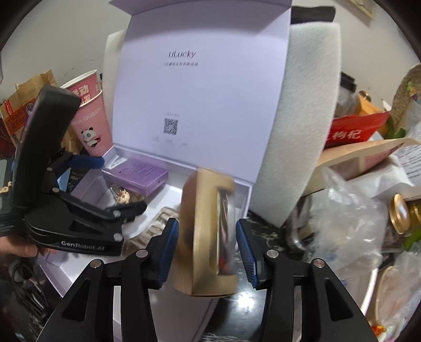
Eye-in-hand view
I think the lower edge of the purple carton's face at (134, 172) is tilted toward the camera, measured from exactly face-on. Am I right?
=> yep
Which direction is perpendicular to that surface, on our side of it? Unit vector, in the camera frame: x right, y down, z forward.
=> (0.09, -0.85, -0.51)
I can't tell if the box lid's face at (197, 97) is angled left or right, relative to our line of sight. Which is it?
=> left
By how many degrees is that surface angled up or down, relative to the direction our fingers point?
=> 10 degrees down
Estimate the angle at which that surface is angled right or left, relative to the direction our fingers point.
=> 19 degrees left
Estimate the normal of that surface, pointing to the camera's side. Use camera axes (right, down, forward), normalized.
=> (-0.31, 0.35, -0.88)
